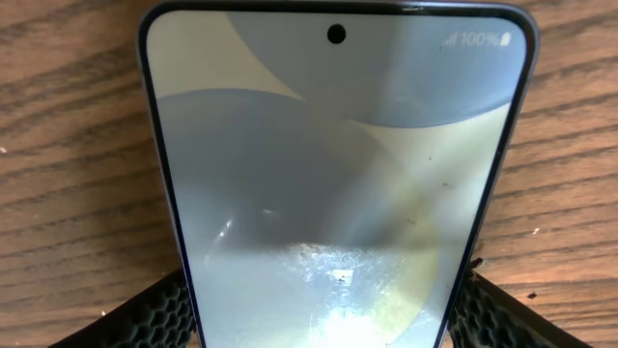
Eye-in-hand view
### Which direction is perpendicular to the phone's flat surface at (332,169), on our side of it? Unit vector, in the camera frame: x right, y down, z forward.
x=-0.01, y=0.47, z=-0.88

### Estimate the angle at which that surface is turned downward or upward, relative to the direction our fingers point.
downward by 2°

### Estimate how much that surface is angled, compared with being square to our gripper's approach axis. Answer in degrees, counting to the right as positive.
0

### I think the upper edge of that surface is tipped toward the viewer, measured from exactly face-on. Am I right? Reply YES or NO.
YES

